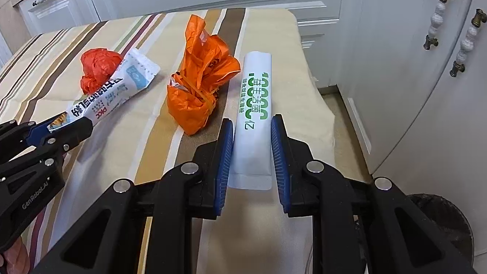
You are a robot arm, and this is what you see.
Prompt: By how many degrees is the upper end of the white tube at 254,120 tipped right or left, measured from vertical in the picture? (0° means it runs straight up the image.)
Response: Right by 3 degrees

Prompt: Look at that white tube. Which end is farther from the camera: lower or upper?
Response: Upper

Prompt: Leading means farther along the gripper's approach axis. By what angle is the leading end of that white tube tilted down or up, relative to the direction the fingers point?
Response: Up by 40 degrees

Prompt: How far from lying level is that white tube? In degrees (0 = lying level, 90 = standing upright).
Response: 14 degrees

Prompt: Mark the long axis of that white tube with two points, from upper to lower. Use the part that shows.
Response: 258,51 and 250,189

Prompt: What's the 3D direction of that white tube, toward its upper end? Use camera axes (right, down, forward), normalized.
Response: (0.07, -0.95, 0.31)

